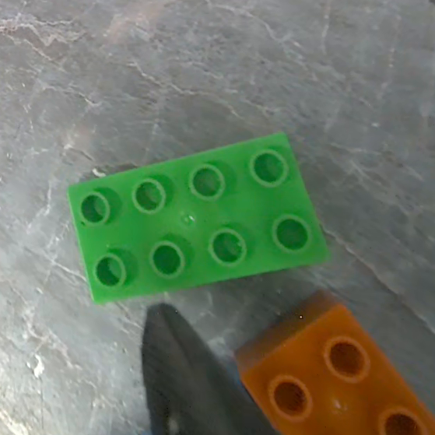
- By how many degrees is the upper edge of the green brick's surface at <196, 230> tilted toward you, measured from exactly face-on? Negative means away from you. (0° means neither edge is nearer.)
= 4
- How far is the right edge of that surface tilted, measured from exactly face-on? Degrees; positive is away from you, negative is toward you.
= 2
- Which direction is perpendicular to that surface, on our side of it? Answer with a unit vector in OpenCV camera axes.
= x=0.07, y=0.05, z=-1.00
